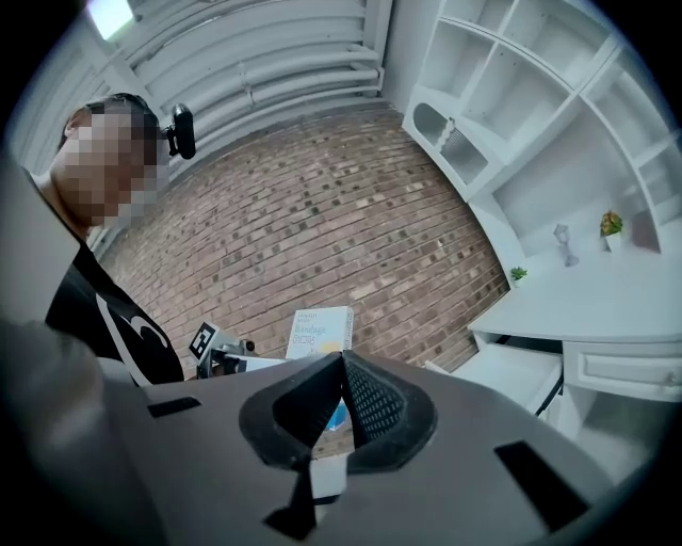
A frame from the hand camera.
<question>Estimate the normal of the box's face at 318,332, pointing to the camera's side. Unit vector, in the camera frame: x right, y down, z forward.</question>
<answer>[-0.43, -0.46, -0.78]</answer>
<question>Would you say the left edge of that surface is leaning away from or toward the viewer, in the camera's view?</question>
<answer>away</answer>
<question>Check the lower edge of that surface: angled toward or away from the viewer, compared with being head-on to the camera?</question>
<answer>toward</answer>
